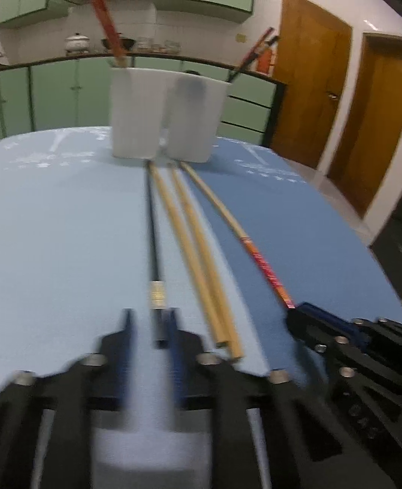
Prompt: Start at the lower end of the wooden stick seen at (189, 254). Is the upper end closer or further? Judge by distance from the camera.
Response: Further

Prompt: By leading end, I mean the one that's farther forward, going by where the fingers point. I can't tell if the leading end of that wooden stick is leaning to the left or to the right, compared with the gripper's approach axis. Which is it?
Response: To the left

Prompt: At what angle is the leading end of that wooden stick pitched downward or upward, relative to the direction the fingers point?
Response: Upward by 31 degrees

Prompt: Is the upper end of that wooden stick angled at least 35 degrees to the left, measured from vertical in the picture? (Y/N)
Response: N

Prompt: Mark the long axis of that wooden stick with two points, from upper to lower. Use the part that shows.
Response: (151, 163) and (222, 346)

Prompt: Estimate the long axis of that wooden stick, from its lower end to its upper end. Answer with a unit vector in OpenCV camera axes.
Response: (-0.31, -0.68, 0.66)

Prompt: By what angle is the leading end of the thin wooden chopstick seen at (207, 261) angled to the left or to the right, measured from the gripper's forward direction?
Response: To the left by 6 degrees

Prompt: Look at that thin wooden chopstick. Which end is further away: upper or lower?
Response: The upper end

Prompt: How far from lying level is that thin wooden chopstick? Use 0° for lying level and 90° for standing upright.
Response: 1 degree

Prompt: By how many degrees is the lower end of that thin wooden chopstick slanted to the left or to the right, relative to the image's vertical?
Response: To the right by 19 degrees

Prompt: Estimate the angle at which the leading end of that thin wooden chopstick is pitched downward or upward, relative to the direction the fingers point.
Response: Upward by 31 degrees

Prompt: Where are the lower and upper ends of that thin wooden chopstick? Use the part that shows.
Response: (237, 359) and (170, 164)

